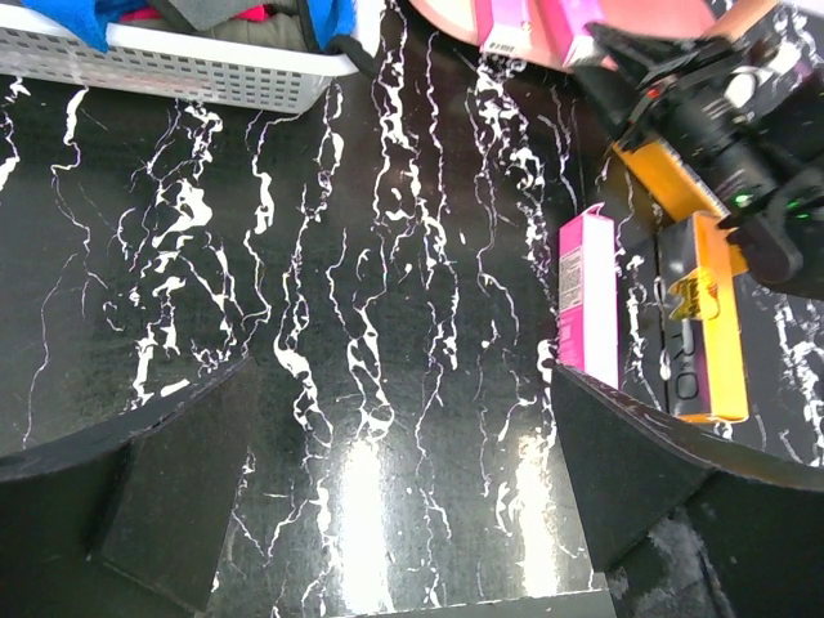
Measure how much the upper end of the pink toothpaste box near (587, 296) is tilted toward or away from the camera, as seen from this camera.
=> Away by 20°
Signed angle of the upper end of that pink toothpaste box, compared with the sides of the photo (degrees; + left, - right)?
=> 1
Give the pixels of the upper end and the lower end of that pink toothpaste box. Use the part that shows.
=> (585, 206) and (588, 386)
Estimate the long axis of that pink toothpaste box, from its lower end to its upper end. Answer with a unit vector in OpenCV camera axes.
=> (0.08, -0.95, 0.30)
